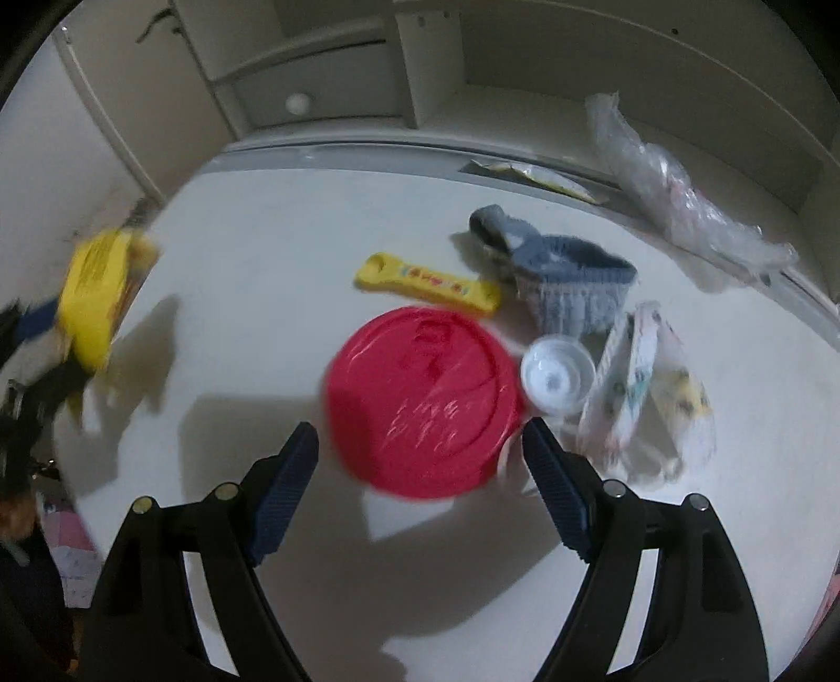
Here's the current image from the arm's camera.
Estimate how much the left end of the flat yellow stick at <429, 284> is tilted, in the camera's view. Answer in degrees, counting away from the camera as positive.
22
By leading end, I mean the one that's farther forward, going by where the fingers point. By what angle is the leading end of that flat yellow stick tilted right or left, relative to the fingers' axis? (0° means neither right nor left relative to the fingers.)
Left by 66°.
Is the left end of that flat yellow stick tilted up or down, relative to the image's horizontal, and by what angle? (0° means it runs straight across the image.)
Up by 16°.
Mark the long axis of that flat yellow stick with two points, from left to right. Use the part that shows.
<356, 265> and <501, 306>
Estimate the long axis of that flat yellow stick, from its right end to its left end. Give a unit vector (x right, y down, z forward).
[-0.89, -0.31, 0.34]
